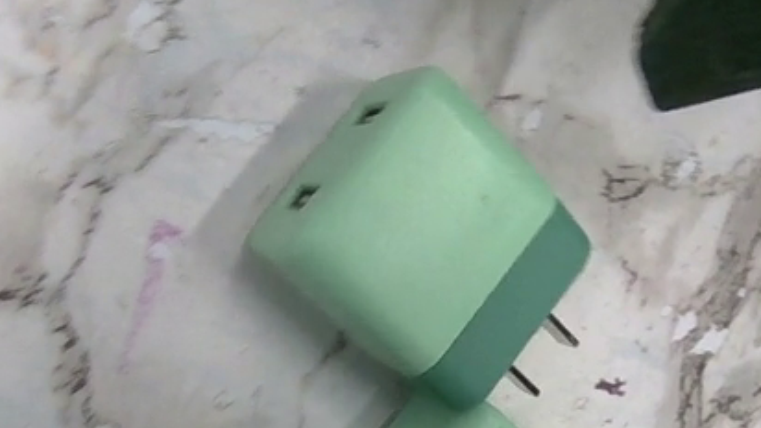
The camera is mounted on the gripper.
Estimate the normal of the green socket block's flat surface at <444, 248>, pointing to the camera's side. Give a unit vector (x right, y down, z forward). (0.40, 0.02, -0.92)
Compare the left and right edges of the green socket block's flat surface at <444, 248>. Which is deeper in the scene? The right edge.
